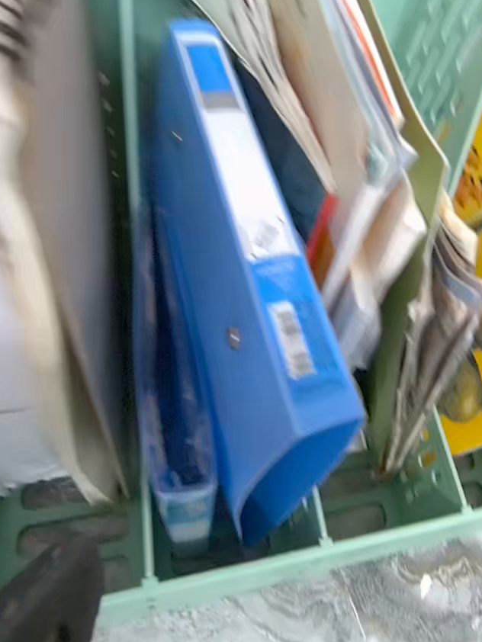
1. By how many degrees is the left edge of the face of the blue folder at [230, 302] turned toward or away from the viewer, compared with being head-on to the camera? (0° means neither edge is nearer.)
69 degrees away.
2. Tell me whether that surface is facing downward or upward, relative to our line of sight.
Down.
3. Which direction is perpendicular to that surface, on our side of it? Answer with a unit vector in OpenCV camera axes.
(-0.92, 0.11, -0.37)
